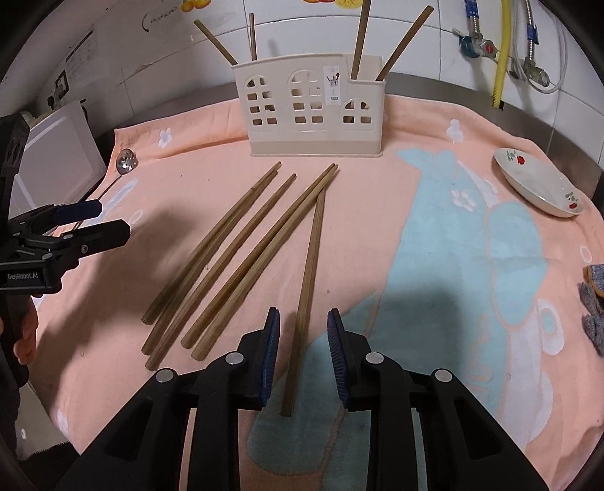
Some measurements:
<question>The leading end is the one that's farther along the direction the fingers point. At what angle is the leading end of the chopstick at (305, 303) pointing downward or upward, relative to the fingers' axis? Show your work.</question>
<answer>Ends: upper (323, 188); lower (286, 416)
Axis, lower to upper (right, down, forward): [0.15, -0.72, 0.68]
Fingers: [0.00, -0.21, 0.98]
Result: up by 34 deg</answer>
